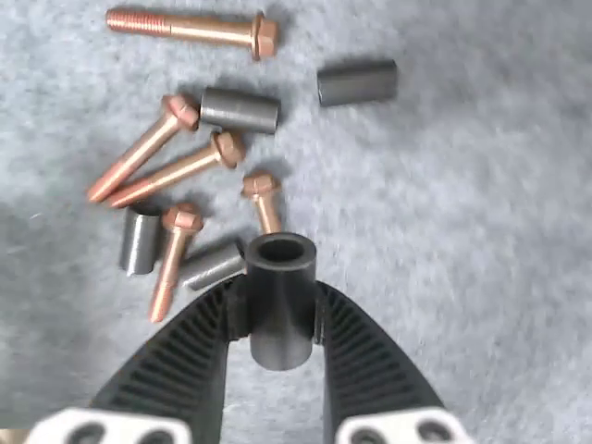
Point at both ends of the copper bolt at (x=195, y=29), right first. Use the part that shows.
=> (x=277, y=39) and (x=106, y=19)
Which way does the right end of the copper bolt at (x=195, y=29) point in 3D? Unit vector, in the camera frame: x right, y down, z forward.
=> (0.98, 0.15, -0.11)
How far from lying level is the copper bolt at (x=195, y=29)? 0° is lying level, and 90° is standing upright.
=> 7°.
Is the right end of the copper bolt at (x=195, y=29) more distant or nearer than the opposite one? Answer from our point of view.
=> Nearer.
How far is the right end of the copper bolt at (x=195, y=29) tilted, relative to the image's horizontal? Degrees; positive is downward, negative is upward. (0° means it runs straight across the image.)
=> 7
